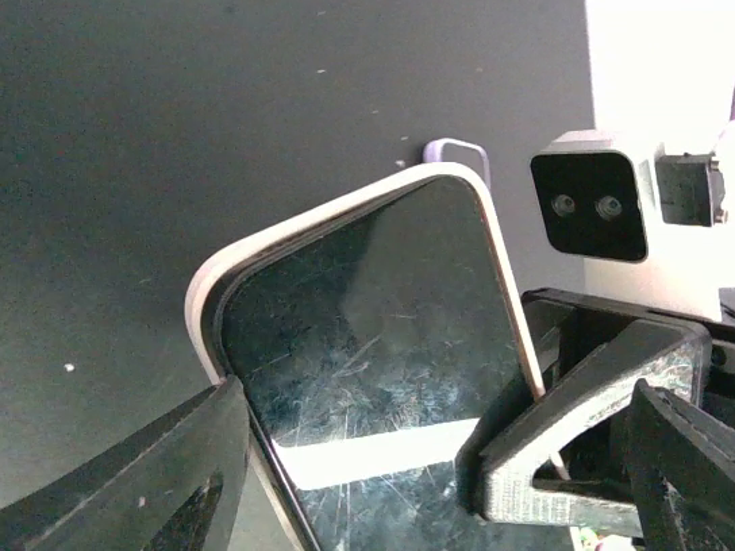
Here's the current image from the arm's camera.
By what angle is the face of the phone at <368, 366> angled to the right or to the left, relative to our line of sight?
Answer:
right by 34 degrees
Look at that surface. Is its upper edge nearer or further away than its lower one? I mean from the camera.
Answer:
nearer
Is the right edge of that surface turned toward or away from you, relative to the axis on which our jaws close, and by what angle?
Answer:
away by 40 degrees
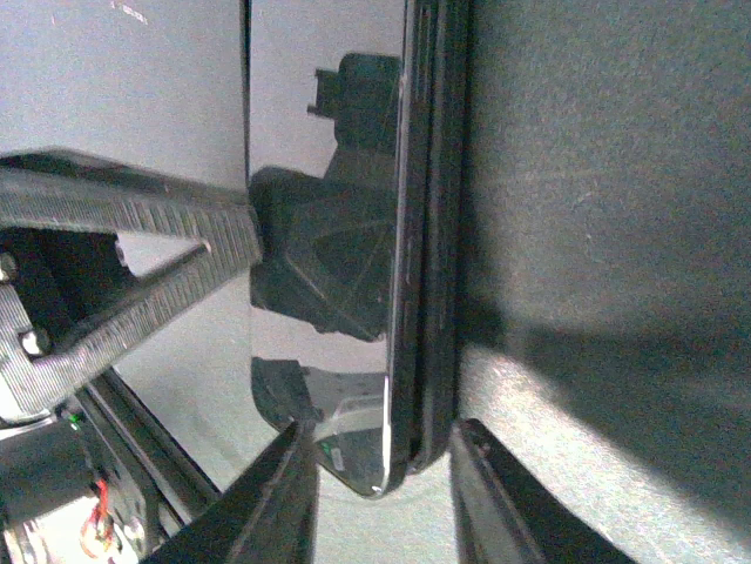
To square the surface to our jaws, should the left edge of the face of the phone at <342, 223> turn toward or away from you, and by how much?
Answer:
turn it toward me by 42 degrees
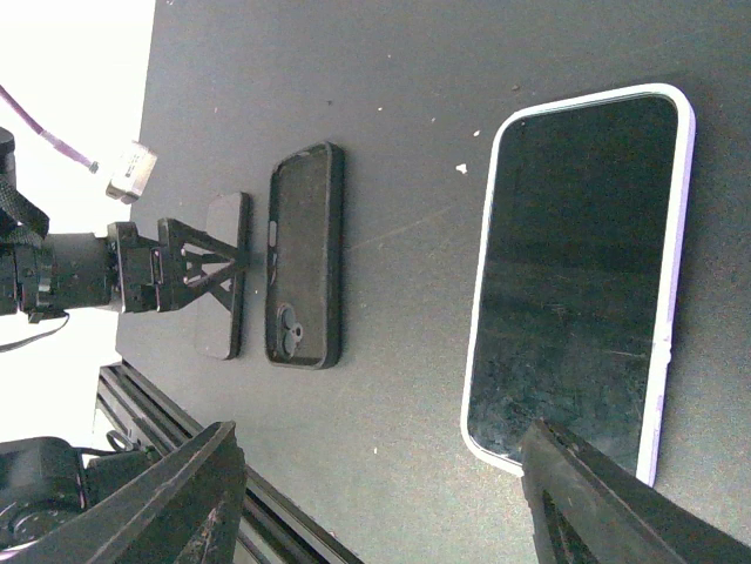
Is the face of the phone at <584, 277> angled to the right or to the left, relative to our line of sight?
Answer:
left
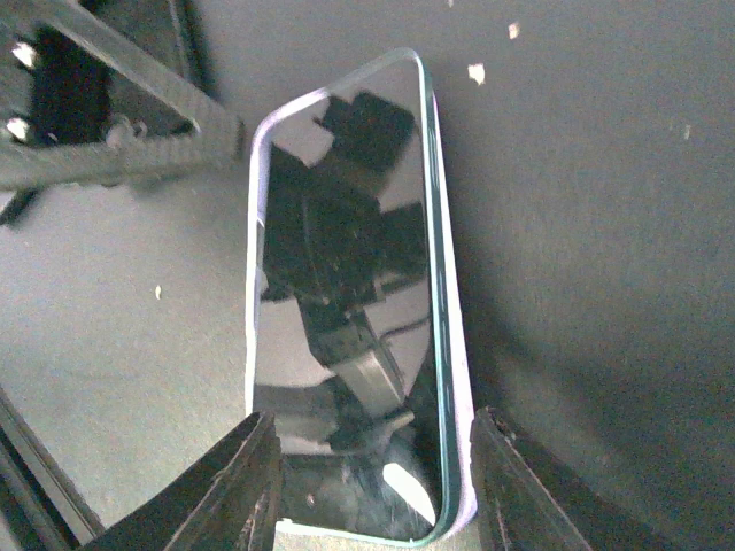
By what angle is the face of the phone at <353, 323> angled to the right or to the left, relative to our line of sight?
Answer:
left by 35 degrees
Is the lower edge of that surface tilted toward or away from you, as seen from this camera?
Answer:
toward
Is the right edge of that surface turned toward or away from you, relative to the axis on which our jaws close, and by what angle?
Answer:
toward by 32 degrees
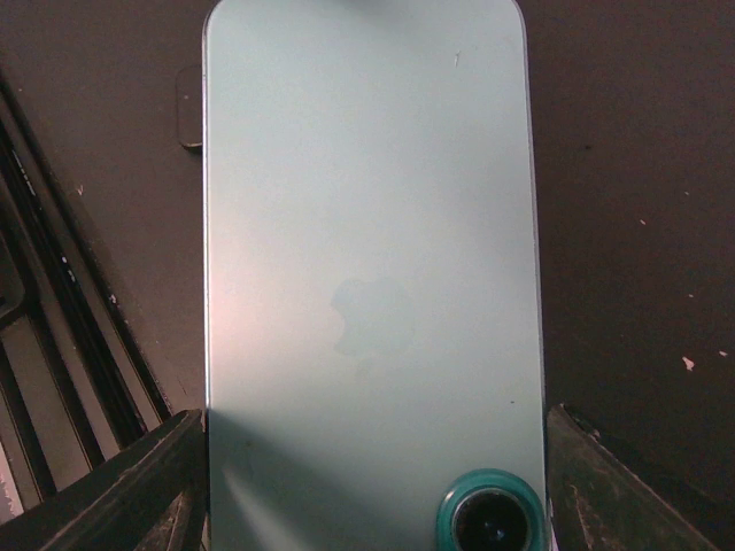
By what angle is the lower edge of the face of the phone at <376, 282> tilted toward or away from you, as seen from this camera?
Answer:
toward by 3 degrees
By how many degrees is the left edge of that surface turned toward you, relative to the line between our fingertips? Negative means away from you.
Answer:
1
